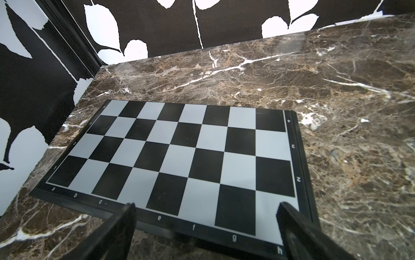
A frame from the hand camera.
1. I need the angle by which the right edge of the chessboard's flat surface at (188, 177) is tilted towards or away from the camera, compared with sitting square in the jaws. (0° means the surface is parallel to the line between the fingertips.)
7° towards
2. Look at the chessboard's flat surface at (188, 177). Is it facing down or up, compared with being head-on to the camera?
up
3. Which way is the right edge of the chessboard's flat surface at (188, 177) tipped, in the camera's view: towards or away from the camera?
towards
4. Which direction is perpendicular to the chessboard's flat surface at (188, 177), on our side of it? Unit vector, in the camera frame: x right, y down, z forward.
[-0.11, -0.61, -0.79]
